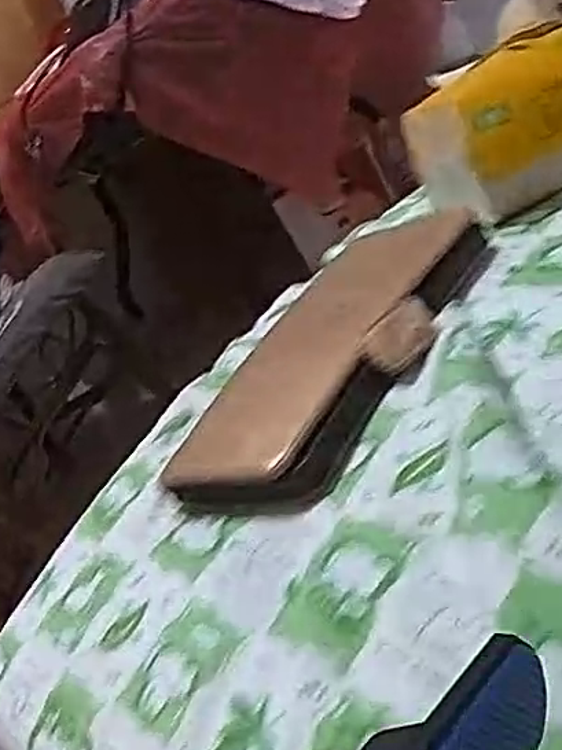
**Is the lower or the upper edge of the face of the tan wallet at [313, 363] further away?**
upper

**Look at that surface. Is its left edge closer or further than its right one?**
further

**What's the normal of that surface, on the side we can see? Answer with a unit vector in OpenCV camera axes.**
(-0.53, -0.77, -0.37)

